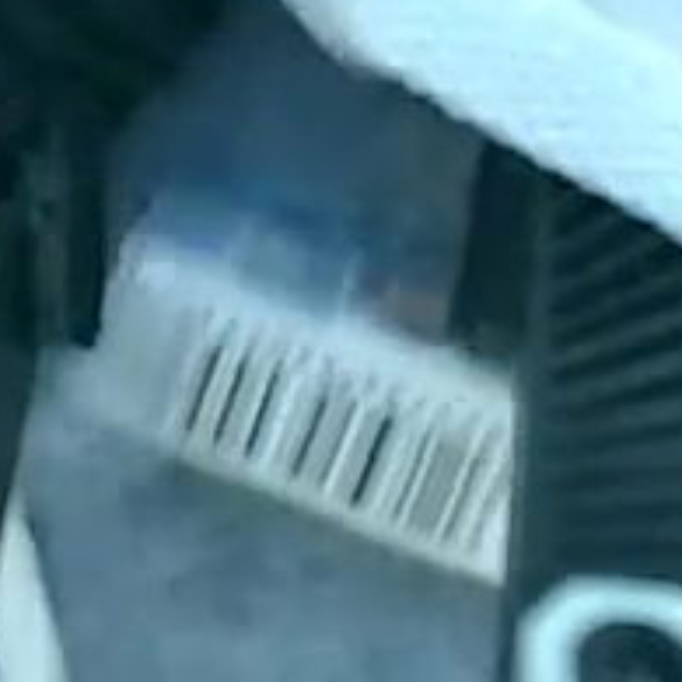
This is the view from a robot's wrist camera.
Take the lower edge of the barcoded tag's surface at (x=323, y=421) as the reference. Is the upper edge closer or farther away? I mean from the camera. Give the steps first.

Normal (right, down, forward): x=-0.08, y=0.38, z=-0.92
Result: closer

